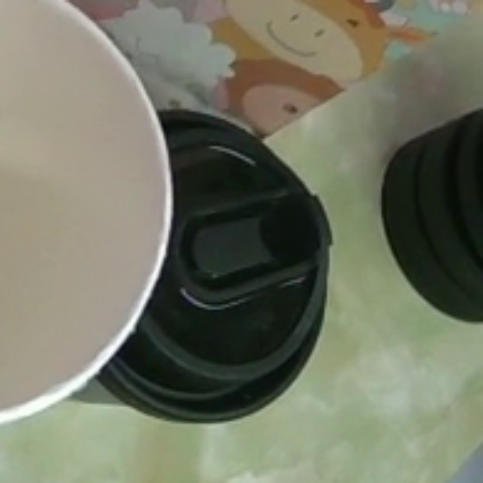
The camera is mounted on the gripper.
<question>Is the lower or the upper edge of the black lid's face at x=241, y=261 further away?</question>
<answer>upper</answer>
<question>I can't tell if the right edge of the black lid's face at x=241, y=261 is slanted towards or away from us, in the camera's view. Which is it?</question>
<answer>away</answer>
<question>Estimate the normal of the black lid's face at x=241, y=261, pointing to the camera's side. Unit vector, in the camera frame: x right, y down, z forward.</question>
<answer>x=0.49, y=-0.17, z=-0.86</answer>
